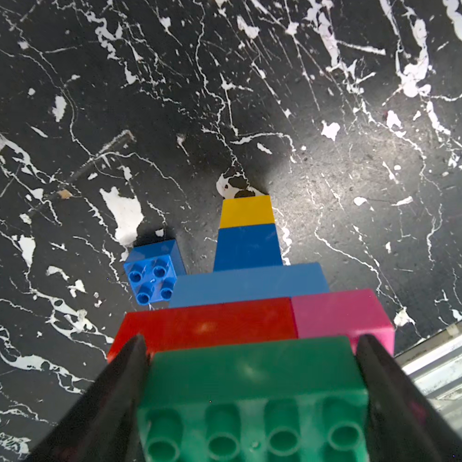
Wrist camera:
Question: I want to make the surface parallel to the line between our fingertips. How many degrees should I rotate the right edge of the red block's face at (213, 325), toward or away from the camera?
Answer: Turn it 2° away from the camera

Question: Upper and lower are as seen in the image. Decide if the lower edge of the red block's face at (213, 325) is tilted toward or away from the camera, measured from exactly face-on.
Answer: Toward the camera

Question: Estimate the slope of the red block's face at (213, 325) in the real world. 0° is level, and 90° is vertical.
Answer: 86°

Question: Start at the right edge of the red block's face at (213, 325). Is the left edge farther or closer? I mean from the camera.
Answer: Farther

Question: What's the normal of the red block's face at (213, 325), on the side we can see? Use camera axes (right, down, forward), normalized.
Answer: [-0.07, -0.85, -0.52]

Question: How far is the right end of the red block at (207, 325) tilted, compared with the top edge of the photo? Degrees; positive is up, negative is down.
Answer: 4

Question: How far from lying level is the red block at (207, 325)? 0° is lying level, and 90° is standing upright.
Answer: 1°

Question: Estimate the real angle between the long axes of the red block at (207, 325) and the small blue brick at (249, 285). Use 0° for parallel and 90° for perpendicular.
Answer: 4°

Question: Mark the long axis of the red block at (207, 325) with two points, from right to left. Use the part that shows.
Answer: (295, 319) and (109, 332)

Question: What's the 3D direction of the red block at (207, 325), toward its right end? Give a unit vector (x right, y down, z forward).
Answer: [1.00, -0.05, -0.05]

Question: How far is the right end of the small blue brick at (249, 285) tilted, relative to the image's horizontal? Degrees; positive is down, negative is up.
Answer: -6

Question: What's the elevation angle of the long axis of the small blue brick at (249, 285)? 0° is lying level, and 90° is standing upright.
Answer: 5°

